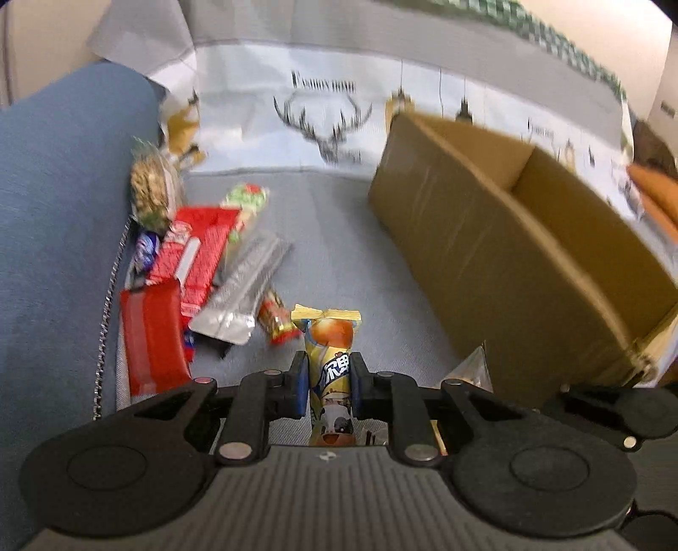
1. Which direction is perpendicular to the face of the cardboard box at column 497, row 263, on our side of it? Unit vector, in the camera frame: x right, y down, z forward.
(-0.93, 0.10, -0.35)
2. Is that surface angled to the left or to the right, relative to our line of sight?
left
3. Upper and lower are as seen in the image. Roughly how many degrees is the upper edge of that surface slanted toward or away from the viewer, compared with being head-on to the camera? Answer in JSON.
{"direction": "toward", "degrees": 5}
